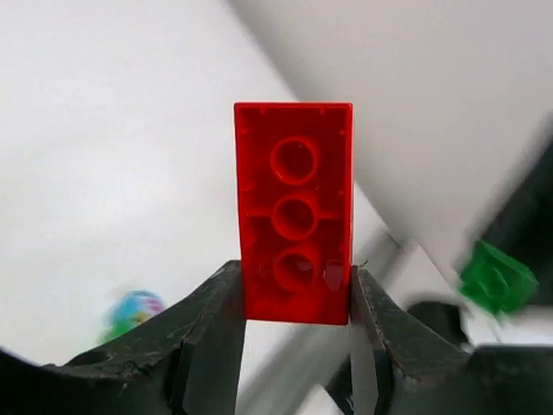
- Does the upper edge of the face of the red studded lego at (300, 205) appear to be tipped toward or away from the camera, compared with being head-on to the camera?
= Toward.
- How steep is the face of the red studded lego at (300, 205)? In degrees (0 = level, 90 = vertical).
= 65 deg.
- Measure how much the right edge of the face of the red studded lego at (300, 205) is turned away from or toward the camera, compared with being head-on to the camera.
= Toward by 7 deg.
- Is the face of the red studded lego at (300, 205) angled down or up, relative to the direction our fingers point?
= Up.
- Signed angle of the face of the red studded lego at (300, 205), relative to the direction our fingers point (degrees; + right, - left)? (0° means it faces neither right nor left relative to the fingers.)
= -6
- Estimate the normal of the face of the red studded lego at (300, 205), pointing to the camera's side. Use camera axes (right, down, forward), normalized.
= x=-0.17, y=0.21, z=-0.96
